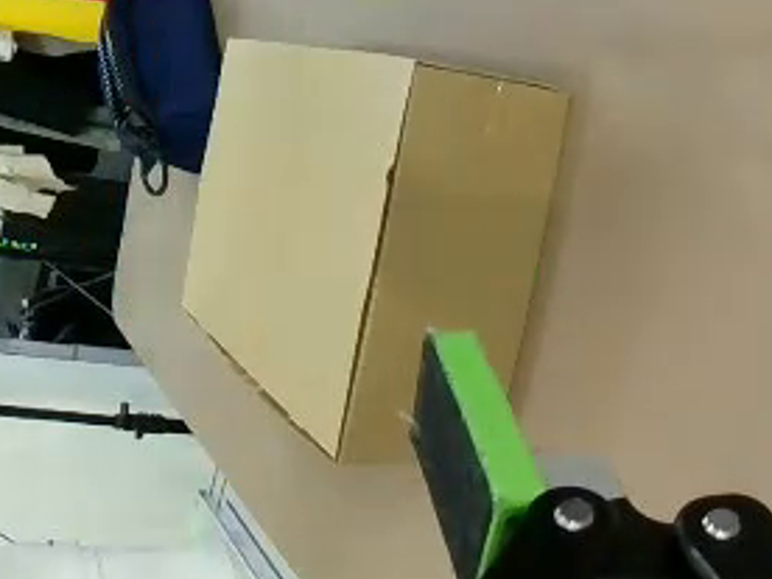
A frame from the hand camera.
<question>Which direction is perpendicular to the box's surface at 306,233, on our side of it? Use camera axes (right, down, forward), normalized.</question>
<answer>x=-0.87, y=-0.08, z=-0.49</answer>
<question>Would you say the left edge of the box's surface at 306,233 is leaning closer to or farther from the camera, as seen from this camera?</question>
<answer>farther</answer>
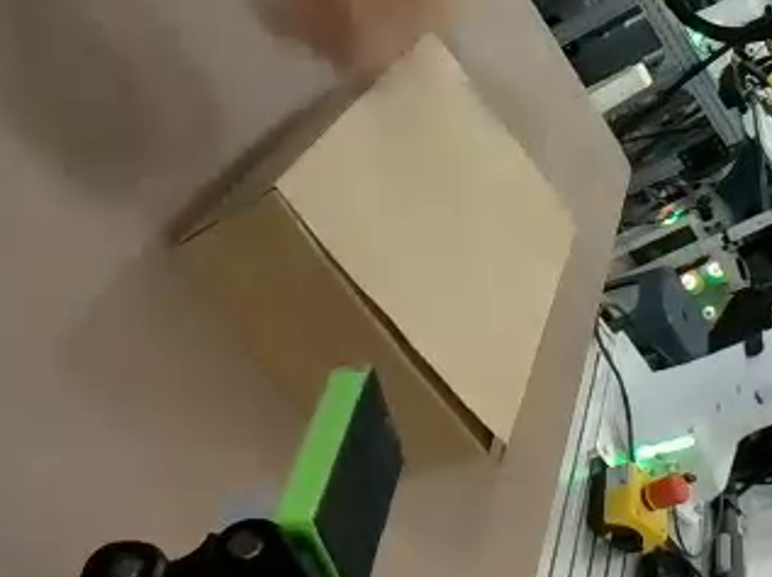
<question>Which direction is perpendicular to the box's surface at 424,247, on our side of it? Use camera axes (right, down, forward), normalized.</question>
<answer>x=0.75, y=-0.34, z=-0.57</answer>
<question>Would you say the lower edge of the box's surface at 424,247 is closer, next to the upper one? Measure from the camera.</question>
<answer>yes</answer>
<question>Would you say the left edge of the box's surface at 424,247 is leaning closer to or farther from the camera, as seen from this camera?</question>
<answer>closer</answer>
